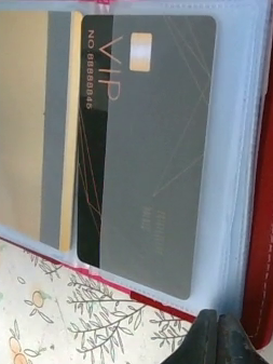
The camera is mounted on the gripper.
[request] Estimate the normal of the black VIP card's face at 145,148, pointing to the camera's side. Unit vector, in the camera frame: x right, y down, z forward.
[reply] (-0.69, 0.06, -0.72)
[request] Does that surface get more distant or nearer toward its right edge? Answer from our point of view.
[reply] Nearer.
